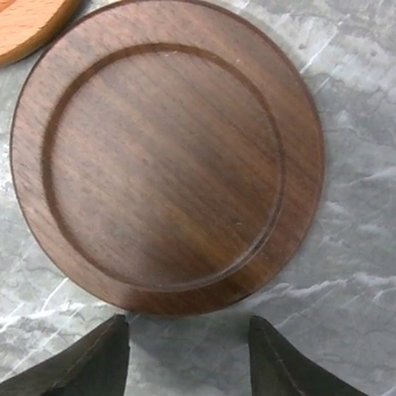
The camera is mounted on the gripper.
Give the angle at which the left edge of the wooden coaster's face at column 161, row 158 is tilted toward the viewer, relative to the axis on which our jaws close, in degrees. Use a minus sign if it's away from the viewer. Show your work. Normal (right, down, forward): (-0.08, 0.17, -0.98)
Line between the fingertips: (1.00, 0.00, -0.03)
Result: -3
